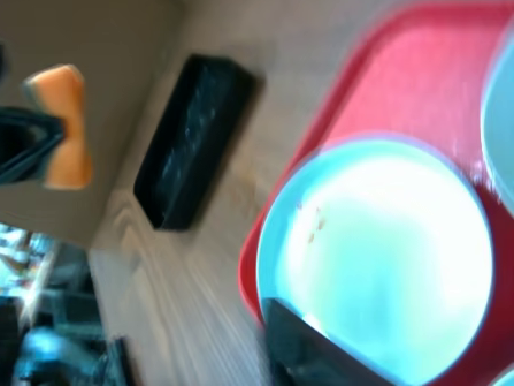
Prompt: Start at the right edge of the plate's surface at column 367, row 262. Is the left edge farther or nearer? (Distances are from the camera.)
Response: Farther

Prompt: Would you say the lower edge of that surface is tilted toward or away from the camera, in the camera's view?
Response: Toward

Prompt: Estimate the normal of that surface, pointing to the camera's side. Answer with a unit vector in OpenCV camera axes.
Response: x=-0.76, y=-0.24, z=-0.60

